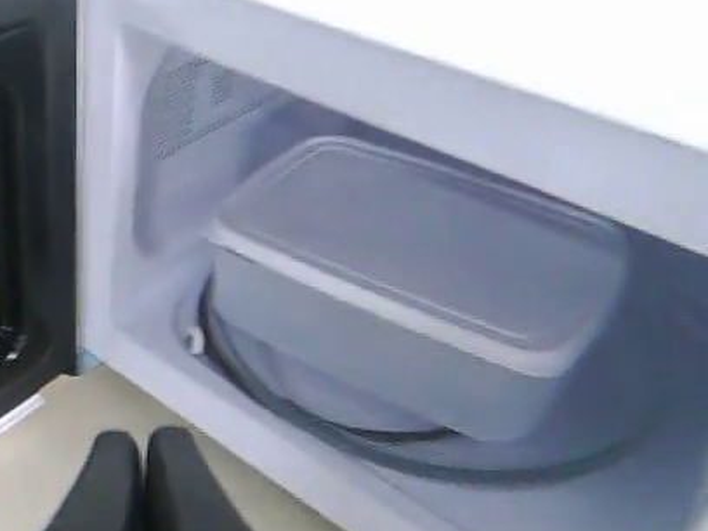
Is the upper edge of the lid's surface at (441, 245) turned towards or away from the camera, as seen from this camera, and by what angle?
58 degrees away
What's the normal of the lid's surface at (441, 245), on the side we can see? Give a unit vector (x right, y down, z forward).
x=0.14, y=-0.82, z=-0.55
